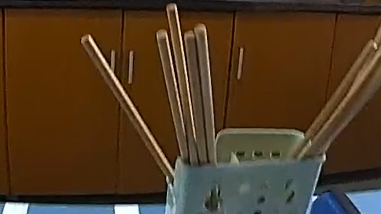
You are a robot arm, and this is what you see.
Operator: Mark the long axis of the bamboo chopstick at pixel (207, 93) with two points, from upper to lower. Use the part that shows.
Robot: (200, 23) and (212, 163)
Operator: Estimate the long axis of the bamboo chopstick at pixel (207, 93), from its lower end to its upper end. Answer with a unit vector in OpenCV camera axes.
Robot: [-0.08, -0.71, -0.70]
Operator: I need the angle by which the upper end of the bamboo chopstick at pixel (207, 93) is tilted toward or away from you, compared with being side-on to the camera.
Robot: 45° toward
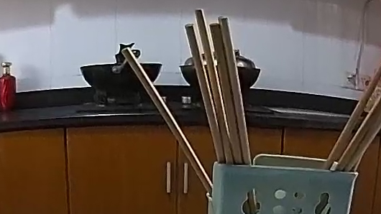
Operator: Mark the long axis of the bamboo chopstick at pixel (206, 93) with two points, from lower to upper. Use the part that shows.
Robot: (221, 163) and (189, 23)
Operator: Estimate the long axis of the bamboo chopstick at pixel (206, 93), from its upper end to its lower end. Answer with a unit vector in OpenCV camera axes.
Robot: [0.21, 0.89, 0.41]
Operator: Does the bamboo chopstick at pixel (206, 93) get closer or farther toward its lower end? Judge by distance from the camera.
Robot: farther
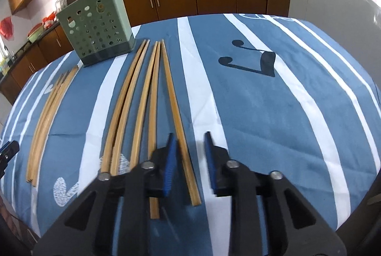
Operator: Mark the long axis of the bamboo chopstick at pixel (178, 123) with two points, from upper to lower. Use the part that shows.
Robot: (162, 39) and (197, 205)
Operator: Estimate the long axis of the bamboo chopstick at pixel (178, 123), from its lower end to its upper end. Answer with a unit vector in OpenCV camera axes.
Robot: [-0.22, -0.84, 0.49]
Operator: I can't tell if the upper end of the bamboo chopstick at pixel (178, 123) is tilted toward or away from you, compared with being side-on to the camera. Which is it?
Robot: away
